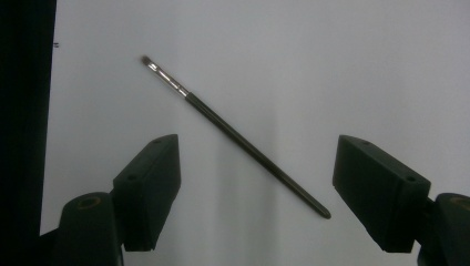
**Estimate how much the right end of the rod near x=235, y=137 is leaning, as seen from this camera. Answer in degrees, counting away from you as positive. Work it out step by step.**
Ends: right x=329, y=217; left x=143, y=57
Axis, left to right (right, down, forward): (0.76, 0.65, 0.05)
Result: 5

